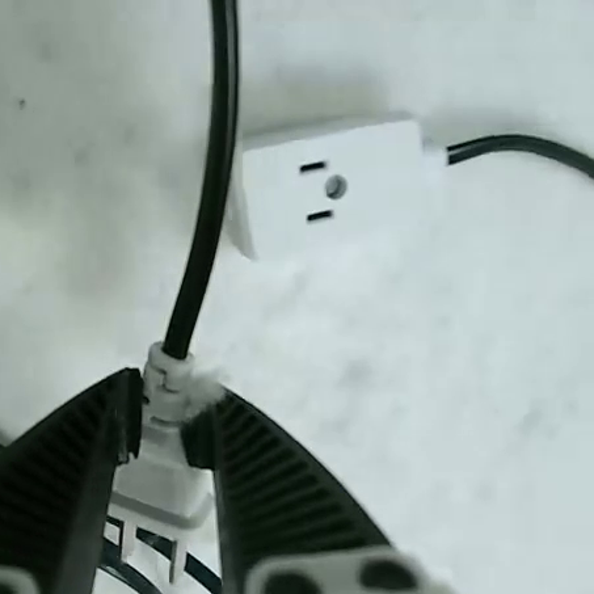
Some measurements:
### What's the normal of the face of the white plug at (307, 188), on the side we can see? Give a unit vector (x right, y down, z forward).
x=0.36, y=0.29, z=-0.89

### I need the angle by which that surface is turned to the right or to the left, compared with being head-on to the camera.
right by 22 deg

